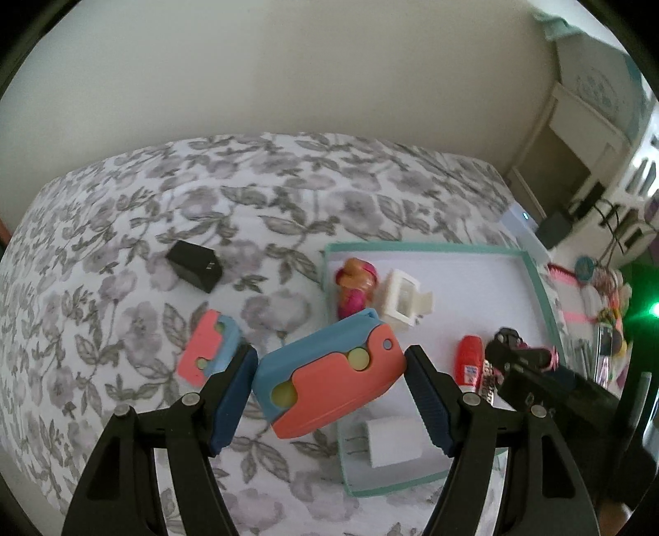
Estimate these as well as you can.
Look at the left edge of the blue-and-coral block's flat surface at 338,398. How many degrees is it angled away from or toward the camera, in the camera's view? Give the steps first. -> Normal (right, down, forward): x=0.13, y=-0.38, z=-0.91
Result: Toward by 10°
